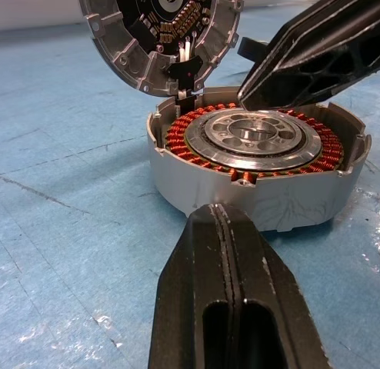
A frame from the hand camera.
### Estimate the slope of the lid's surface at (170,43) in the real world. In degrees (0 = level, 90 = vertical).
78 degrees

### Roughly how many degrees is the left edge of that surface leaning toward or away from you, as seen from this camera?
36 degrees toward me

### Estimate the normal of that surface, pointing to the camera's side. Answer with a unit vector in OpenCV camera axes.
[0.63, 0.30, -0.72]

